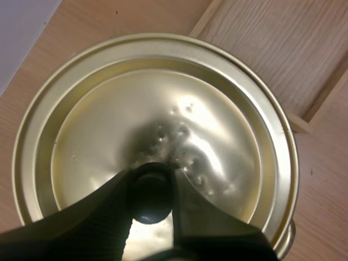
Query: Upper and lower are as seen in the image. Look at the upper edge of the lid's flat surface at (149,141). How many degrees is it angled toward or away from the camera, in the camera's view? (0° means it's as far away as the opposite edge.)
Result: toward the camera by 9 degrees
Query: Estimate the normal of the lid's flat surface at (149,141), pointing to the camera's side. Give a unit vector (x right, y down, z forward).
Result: x=-0.01, y=0.10, z=-0.99
